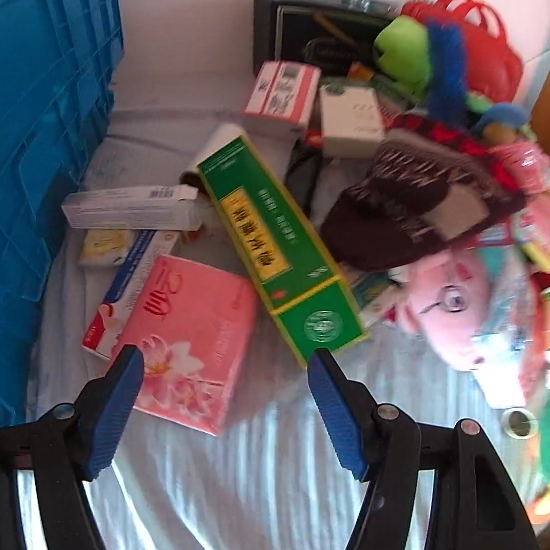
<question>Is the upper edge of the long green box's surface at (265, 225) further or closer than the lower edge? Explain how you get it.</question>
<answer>Normal (right, down, forward): [-0.28, -0.24, -0.93]
Result: further</answer>
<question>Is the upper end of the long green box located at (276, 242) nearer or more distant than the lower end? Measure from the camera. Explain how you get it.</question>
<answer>Ends: upper (208, 136); lower (337, 352)
Axis, lower to upper (right, down, forward): [-0.46, -0.83, 0.32]
Result: more distant</answer>
